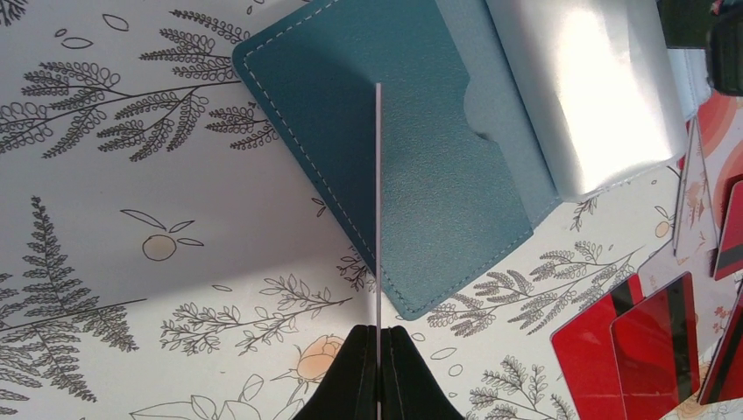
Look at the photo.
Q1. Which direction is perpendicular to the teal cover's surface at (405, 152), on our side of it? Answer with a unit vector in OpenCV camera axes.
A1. x=0.30, y=0.24, z=-0.92

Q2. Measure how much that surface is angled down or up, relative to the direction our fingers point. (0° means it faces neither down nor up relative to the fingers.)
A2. 10 deg up.

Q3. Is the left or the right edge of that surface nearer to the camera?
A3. Left.

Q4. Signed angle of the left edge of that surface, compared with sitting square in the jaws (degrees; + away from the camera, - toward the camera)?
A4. -19

